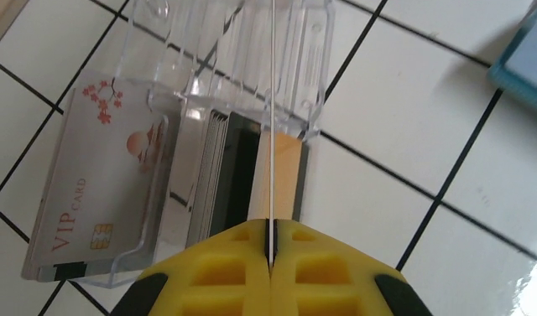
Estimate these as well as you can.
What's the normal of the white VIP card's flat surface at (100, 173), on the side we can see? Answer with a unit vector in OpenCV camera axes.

(0.75, 0.13, -0.64)

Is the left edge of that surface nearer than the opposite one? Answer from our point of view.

Yes

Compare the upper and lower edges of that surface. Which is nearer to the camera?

Upper

